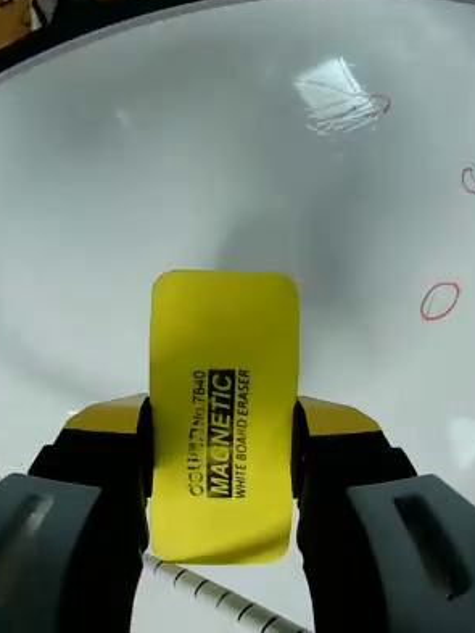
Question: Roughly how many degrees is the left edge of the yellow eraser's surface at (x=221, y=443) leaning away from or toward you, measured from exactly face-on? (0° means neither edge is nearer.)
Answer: 3° toward

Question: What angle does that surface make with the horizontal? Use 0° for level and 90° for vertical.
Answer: 2°

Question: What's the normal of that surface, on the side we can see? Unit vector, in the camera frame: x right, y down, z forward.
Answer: [0.09, -0.05, -0.99]

